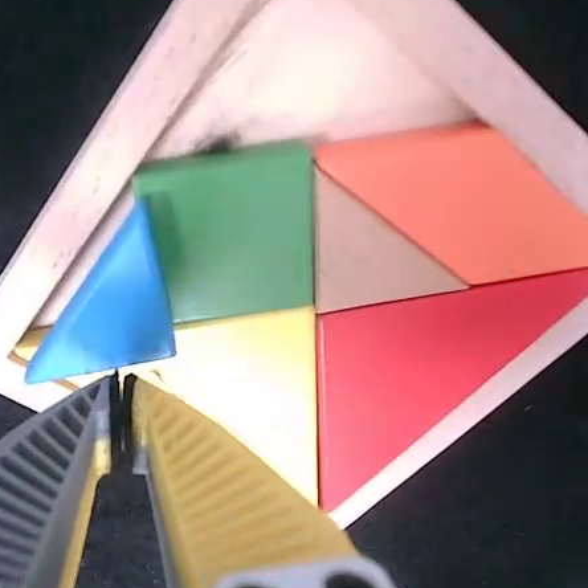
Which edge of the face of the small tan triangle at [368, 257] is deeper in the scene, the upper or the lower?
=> lower
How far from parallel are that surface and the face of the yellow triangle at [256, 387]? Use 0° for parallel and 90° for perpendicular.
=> 0°
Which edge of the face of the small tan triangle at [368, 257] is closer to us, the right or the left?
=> left
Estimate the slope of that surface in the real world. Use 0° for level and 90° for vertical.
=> 1°
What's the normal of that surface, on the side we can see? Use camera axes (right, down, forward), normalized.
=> x=0.24, y=0.52, z=-0.82
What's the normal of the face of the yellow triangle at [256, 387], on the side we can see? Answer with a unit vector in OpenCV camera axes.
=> x=0.24, y=0.52, z=-0.82
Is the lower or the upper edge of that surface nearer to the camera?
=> upper
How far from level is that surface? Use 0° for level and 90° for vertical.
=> 1°
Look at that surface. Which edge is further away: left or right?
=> right
